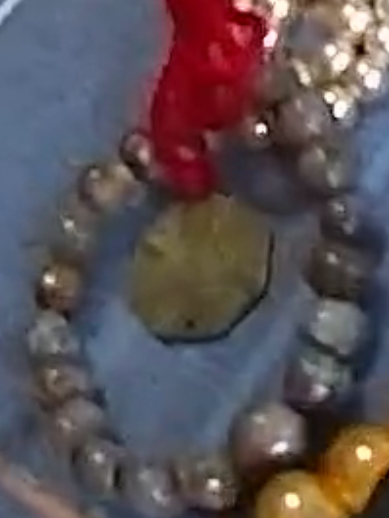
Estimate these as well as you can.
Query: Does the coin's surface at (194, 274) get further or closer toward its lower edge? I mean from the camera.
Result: closer
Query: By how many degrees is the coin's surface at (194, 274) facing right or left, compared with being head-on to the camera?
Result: 28° left
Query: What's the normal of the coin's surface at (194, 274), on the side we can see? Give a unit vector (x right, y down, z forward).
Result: x=-0.42, y=-0.48, z=-0.78
